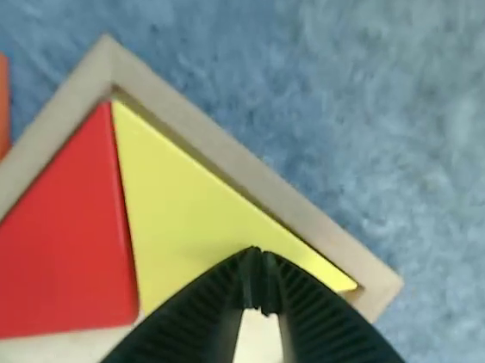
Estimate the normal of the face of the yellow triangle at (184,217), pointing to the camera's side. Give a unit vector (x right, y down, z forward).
[-0.03, 0.09, -1.00]
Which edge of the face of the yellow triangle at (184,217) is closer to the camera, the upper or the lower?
Upper.
